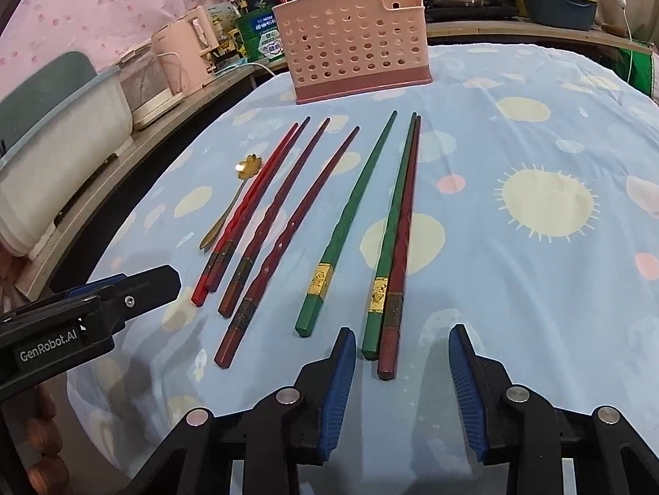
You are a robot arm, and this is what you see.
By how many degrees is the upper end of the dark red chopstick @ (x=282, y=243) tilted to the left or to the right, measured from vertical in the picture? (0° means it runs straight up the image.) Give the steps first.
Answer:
Ends: upper (x=358, y=126); lower (x=220, y=367)
Result: Right by 30°.
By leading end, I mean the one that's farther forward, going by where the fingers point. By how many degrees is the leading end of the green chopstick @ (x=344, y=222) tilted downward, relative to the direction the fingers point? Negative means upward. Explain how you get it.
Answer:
Ends: upper (x=396, y=111); lower (x=300, y=336)
Axis, lower to upper (right, down, forward): (0.31, -0.72, 0.62)
Fingers: (0.23, -0.22, 0.95)
Result: -34
